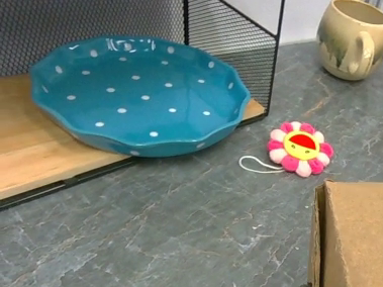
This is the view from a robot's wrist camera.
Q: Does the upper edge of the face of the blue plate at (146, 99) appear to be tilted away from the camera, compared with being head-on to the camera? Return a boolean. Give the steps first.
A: Normal (right, down, forward): [0.03, -0.79, -0.61]
Result: true
